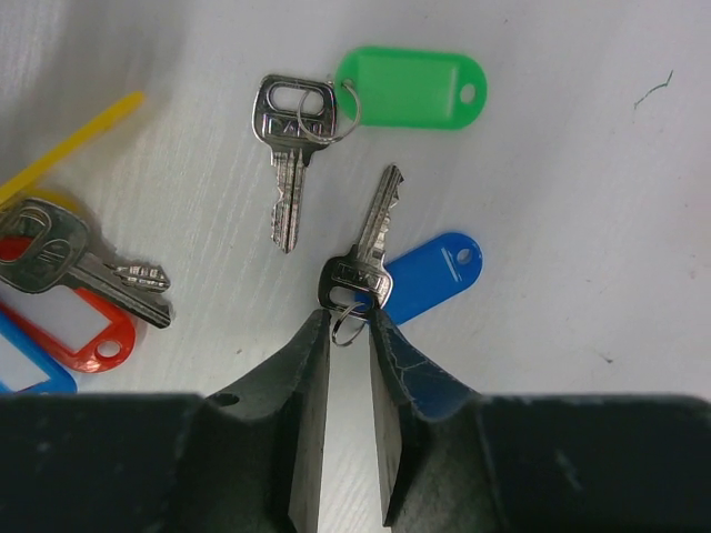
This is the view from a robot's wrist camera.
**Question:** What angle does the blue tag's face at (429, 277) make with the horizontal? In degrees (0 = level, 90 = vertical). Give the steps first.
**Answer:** Normal (right, down, forward): (0.20, 0.26, -0.95)
Up: (0.22, 0.34, -0.91)
Result: 5°

